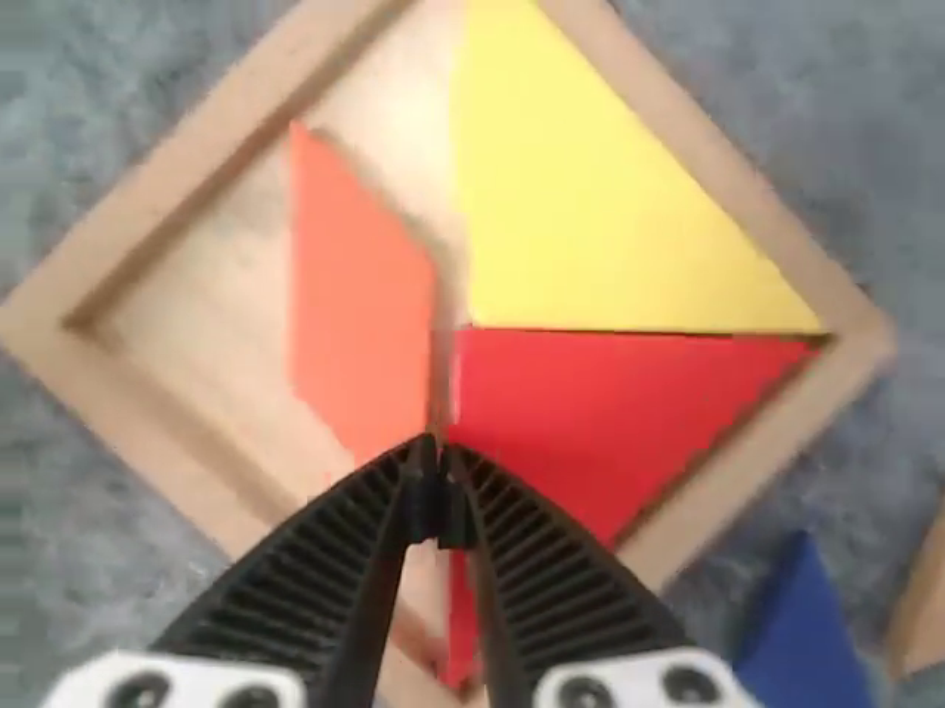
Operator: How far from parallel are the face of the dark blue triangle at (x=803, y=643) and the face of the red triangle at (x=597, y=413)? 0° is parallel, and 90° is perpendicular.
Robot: 4 degrees.
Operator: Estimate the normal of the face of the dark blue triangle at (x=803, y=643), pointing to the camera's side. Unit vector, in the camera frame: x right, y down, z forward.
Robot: [-0.02, 0.04, -1.00]
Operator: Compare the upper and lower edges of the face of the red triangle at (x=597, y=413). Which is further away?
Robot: Lower.
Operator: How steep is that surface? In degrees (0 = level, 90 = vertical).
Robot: 4 degrees.
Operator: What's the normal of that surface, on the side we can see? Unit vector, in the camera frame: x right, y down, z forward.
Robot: [0.01, 0.11, -0.99]
